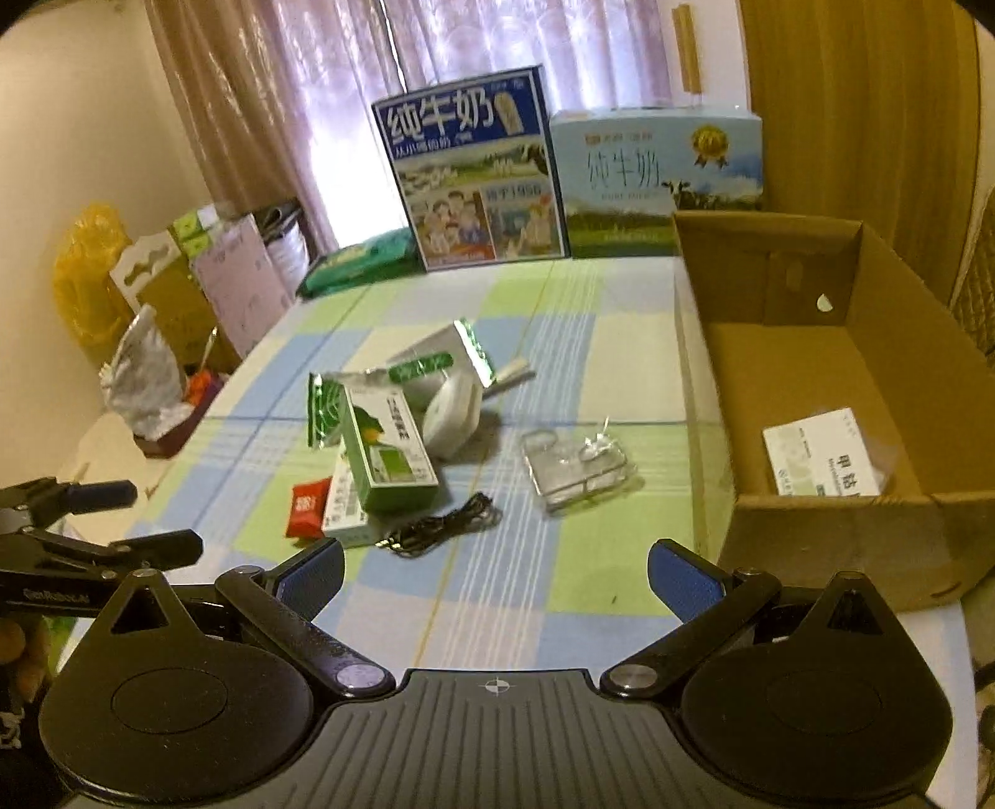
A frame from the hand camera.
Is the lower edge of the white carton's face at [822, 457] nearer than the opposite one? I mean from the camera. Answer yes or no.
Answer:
Yes
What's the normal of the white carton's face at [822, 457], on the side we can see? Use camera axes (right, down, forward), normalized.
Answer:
x=-0.44, y=-0.57, z=-0.69
